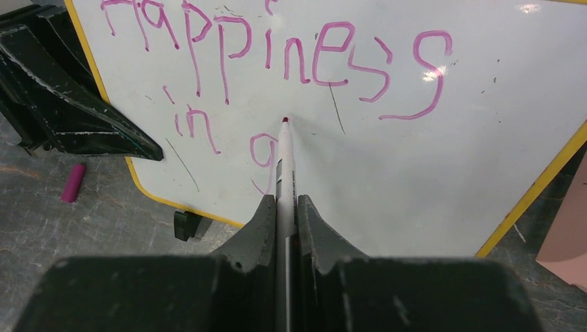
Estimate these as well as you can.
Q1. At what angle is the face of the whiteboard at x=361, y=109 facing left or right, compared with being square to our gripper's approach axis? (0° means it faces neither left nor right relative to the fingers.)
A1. left by 17 deg

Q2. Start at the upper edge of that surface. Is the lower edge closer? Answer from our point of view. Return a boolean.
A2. false

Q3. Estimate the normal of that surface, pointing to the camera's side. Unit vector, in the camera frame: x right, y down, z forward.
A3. x=-0.28, y=0.57, z=-0.77

